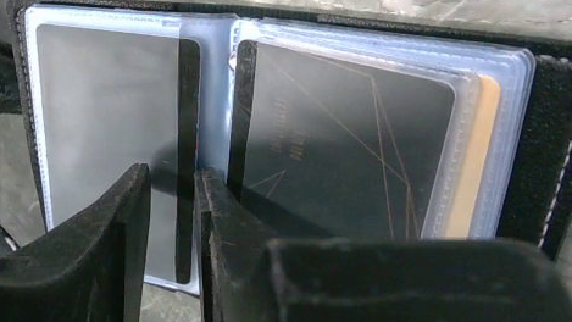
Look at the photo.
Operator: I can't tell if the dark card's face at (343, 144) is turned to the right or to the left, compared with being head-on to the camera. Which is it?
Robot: Left
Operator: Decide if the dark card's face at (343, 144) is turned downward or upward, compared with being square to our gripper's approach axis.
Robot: Up
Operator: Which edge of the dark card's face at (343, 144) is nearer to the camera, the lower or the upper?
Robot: Upper
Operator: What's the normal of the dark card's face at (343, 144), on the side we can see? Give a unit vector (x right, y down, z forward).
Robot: (-0.42, 0.35, -0.84)
